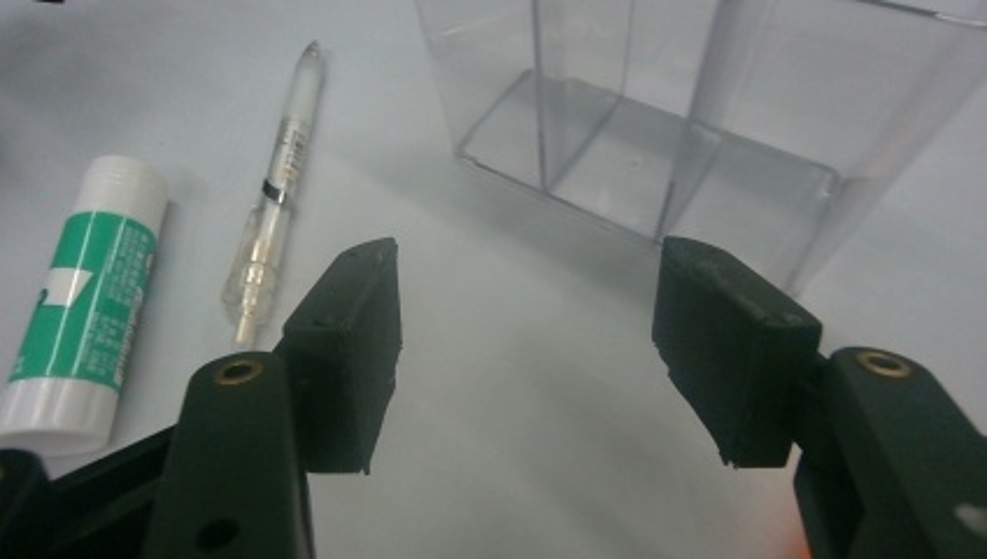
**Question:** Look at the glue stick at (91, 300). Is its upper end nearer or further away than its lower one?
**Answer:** Further away.

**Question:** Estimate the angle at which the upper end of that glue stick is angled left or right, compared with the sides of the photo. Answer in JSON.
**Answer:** {"direction": "right", "degrees": 15}

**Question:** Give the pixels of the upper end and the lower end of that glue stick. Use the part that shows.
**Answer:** (128, 157) and (49, 457)

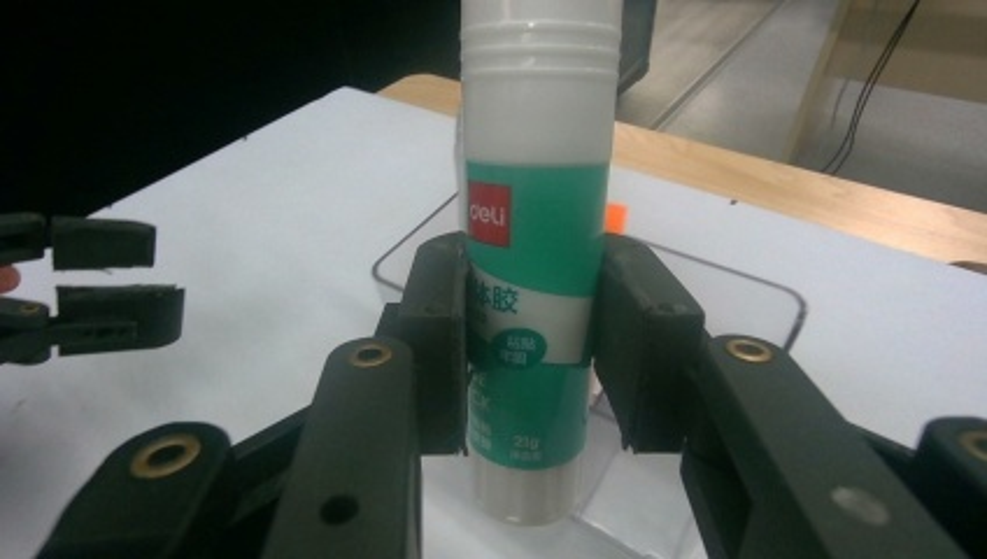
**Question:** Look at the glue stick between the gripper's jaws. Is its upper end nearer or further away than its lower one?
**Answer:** Nearer.

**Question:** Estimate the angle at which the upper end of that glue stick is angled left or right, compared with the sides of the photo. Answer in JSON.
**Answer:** {"direction": "right", "degrees": 3}

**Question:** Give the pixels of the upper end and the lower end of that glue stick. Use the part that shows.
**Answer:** (547, 0) and (520, 523)

